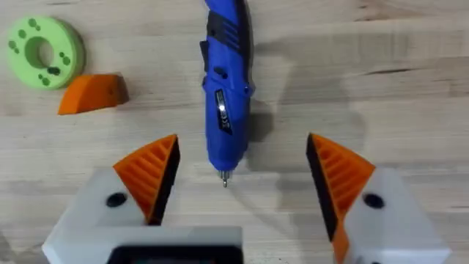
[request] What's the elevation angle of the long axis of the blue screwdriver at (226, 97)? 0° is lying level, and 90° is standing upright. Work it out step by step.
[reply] Ends: upper (225, 0); lower (228, 187)
Axis, lower to upper (right, down, forward): x=-0.01, y=-0.99, z=-0.14
Up: x=-0.09, y=0.20, z=-0.98
Result: 3°
